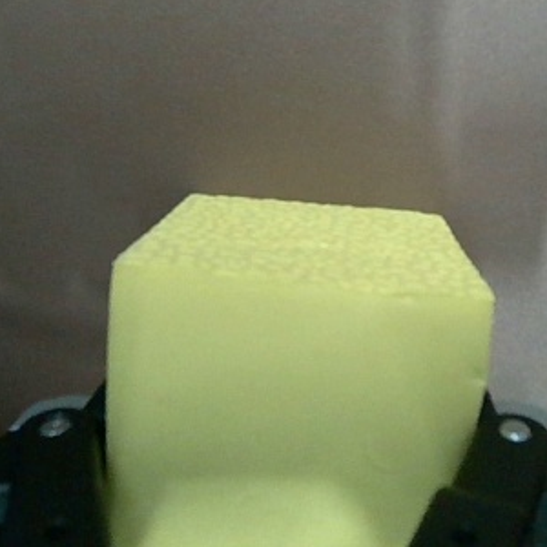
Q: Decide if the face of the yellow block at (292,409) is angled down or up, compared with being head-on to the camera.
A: down
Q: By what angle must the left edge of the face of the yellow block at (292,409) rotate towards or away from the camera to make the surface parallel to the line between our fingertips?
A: turn it 2 deg away from the camera
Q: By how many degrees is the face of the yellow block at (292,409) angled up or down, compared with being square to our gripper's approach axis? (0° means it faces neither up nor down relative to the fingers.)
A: 1 deg down
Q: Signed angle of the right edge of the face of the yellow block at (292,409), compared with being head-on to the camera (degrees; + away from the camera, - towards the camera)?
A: -2
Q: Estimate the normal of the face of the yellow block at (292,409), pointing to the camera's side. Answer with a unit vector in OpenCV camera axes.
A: [-0.06, 0.32, -0.95]
